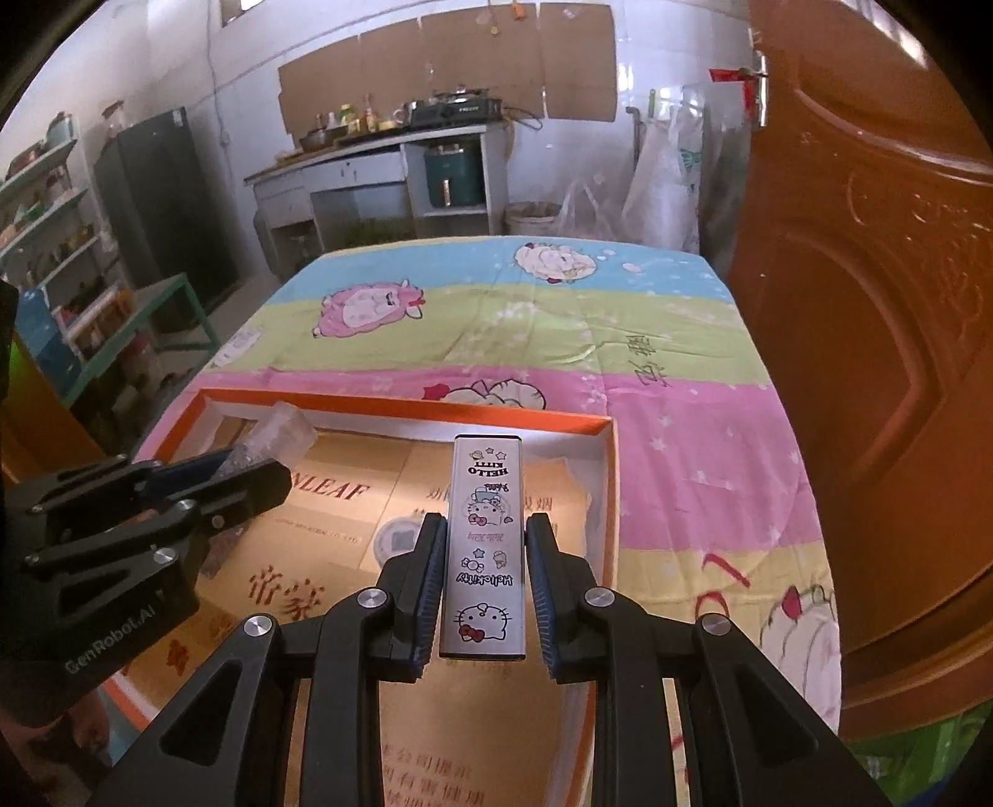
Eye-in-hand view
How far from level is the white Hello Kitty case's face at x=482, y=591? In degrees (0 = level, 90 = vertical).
10°
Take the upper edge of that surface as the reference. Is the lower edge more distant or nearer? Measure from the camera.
nearer
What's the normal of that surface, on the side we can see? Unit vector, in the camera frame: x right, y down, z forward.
[0.01, -0.60, -0.80]
